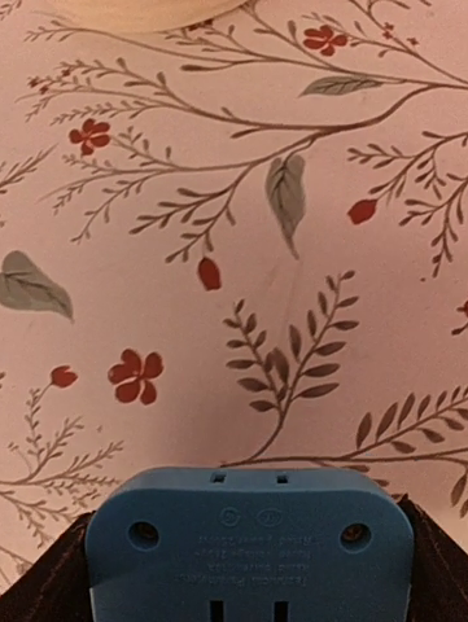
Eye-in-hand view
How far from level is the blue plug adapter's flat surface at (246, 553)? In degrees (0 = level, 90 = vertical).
1 deg.

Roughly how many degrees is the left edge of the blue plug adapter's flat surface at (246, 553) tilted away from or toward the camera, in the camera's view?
0 deg.

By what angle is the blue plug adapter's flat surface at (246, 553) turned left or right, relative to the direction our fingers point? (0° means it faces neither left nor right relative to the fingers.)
0 deg.

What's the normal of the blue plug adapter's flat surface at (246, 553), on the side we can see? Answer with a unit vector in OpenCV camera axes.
(-0.03, -0.11, -0.99)

